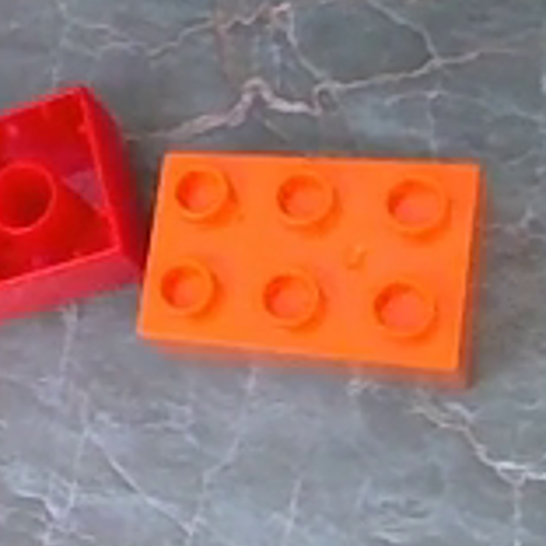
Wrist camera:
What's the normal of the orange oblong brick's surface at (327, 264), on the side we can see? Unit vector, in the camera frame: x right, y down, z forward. (-0.18, -0.23, -0.96)
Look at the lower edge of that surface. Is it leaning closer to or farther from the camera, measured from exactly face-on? closer to the camera
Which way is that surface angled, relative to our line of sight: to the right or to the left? to the left
